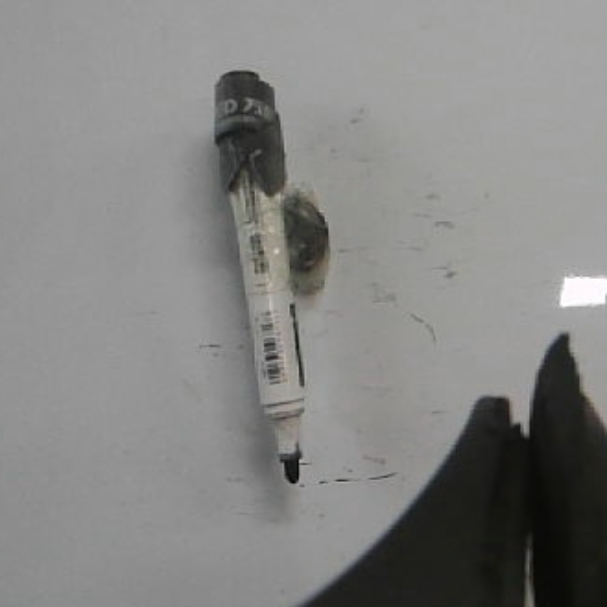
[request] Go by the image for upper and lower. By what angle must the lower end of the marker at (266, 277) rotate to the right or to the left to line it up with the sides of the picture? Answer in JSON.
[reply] {"turn": "left", "degrees": 7}
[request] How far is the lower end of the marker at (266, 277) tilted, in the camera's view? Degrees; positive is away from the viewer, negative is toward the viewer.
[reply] -3
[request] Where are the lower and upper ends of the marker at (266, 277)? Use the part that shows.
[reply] (292, 482) and (238, 70)
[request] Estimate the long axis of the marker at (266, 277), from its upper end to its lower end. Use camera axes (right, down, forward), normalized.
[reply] x=0.13, y=0.99, z=-0.01
